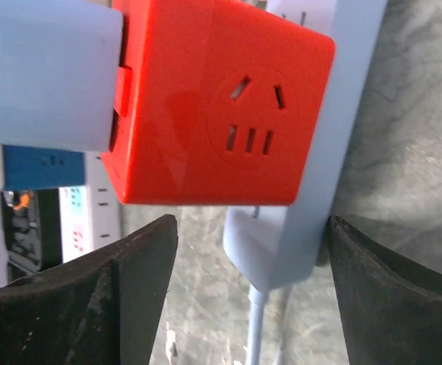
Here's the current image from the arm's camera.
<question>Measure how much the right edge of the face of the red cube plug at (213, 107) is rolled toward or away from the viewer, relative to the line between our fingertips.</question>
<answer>away by 31°</answer>
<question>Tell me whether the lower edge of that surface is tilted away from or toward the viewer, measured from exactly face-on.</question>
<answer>away</answer>
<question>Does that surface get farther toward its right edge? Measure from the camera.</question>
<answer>yes</answer>
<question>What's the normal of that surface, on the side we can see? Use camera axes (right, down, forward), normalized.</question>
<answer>[0.40, 0.35, -0.85]</answer>
